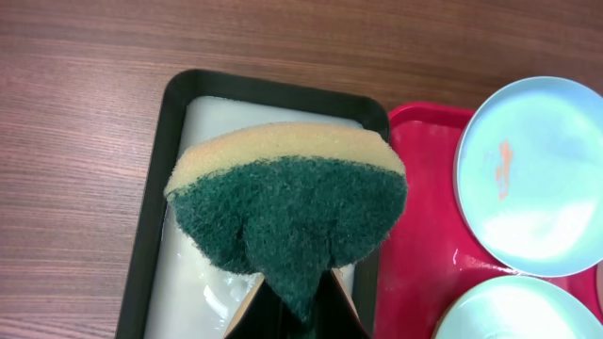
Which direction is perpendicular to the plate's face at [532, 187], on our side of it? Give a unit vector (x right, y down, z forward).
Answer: [0.09, -0.04, -1.00]
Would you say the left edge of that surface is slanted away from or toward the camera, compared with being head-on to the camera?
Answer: Toward the camera
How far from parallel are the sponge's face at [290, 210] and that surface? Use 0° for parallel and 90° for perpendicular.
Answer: 21°
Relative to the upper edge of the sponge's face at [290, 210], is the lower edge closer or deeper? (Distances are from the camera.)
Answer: Deeper
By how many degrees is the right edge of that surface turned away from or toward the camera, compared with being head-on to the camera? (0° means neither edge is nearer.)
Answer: Away from the camera by 4°
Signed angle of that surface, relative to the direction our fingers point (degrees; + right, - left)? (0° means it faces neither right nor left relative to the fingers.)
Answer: 5
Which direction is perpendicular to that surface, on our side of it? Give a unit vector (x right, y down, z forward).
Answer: [0.09, 0.32, -0.94]
